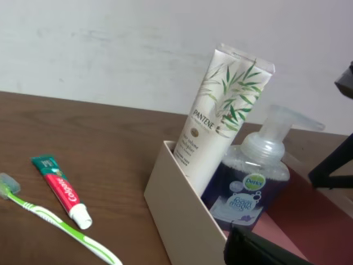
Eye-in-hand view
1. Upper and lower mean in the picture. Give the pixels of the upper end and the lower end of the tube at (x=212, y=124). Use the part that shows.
(x=246, y=50) and (x=182, y=189)
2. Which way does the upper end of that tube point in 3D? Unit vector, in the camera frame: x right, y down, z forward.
[0.35, -0.90, -0.28]
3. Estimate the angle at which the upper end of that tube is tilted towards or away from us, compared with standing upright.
away from us by 8 deg
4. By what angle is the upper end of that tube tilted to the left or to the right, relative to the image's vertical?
to the right by 25 deg
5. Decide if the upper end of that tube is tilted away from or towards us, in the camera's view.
towards us
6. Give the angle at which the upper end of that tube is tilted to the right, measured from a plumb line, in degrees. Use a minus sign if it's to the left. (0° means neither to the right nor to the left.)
0
